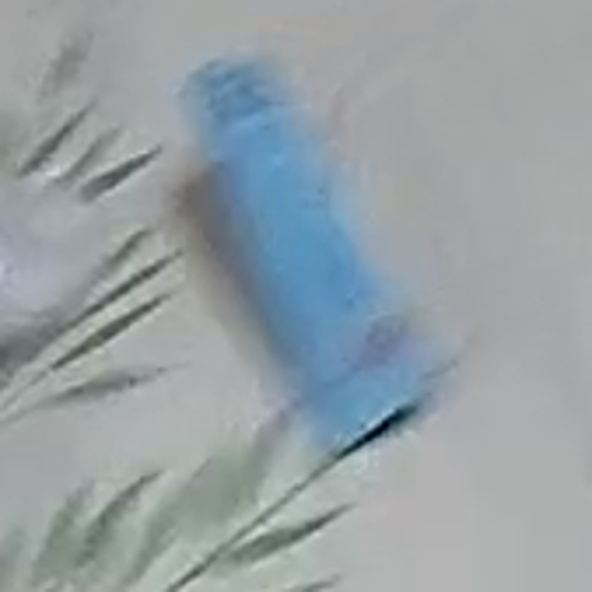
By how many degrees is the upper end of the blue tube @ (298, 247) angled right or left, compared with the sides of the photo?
Left by 24°
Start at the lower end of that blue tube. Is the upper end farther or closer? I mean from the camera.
Farther
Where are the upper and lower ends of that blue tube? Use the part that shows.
(220, 57) and (385, 433)
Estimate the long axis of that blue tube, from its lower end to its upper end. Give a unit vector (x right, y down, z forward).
x=-0.28, y=-0.62, z=0.73
